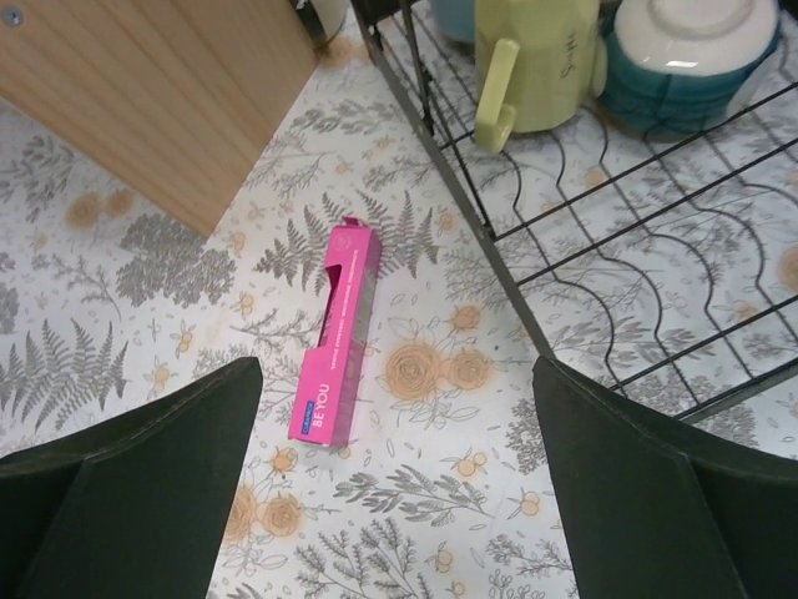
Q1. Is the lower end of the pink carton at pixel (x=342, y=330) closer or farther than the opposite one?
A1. Closer

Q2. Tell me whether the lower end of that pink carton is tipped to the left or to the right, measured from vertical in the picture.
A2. To the left

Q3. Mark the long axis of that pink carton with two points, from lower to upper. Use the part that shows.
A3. (x=320, y=444) and (x=364, y=220)

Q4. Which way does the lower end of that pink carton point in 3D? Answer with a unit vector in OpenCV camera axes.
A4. [-0.16, 0.96, -0.24]

